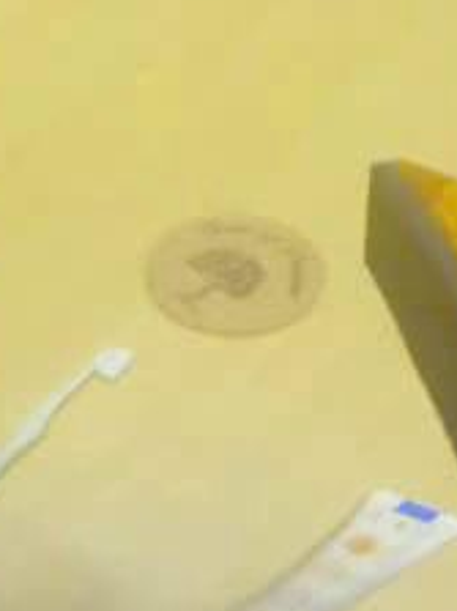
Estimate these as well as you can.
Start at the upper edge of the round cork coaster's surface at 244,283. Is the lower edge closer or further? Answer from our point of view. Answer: closer
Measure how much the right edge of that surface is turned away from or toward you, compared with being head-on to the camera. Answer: away by 6°
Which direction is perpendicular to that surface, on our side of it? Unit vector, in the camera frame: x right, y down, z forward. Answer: x=0.07, y=-0.56, z=-0.82
